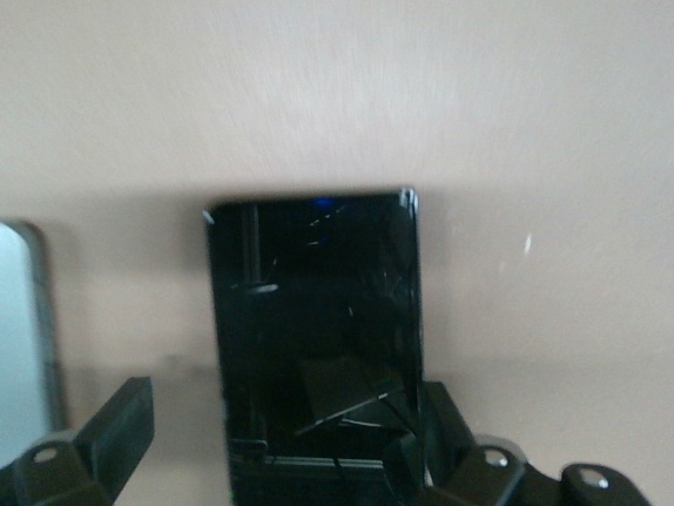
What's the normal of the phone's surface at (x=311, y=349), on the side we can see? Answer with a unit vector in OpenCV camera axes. [0.00, 0.16, -0.99]
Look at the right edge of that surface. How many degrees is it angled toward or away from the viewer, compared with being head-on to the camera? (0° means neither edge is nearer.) 3° toward
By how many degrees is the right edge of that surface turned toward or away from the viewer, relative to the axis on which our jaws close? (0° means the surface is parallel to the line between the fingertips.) 2° toward
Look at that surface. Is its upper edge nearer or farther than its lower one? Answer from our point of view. nearer
